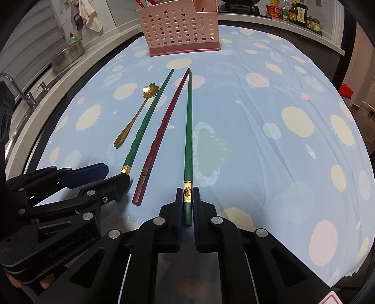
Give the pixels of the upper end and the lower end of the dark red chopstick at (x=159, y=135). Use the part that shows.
(x=189, y=67) and (x=135, y=204)

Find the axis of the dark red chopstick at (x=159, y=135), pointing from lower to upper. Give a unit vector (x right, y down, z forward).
[0.21, -0.85, 0.49]

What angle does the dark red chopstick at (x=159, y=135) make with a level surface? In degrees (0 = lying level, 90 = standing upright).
1 degree

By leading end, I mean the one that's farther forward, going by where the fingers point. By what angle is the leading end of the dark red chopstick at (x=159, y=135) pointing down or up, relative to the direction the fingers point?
up by 47 degrees

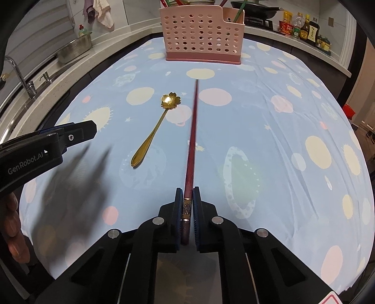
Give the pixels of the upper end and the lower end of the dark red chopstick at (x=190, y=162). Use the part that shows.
(x=197, y=79) and (x=183, y=245)

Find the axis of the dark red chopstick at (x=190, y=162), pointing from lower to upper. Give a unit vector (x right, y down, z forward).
[0.08, -0.82, 0.57]

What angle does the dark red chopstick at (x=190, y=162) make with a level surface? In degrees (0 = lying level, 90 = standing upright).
2 degrees

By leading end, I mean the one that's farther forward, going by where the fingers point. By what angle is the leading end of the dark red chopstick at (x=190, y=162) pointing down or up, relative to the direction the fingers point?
up by 42 degrees

